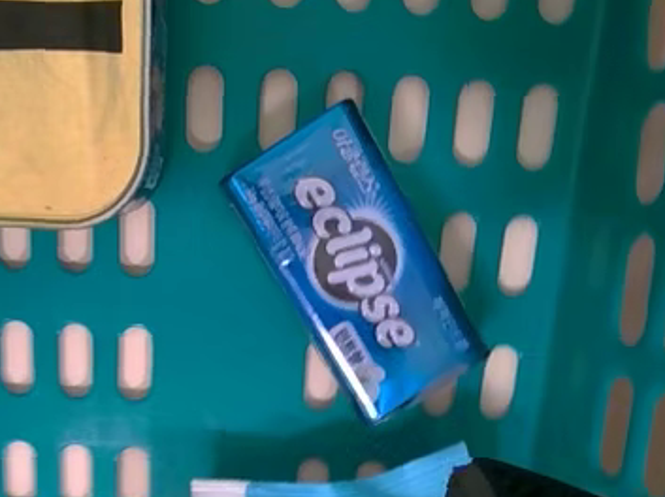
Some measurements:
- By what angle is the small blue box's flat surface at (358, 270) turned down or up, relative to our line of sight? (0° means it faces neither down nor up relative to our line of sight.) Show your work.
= Normal (right, down, forward): (0.10, 0.04, -0.99)
Result: Down by 4 degrees
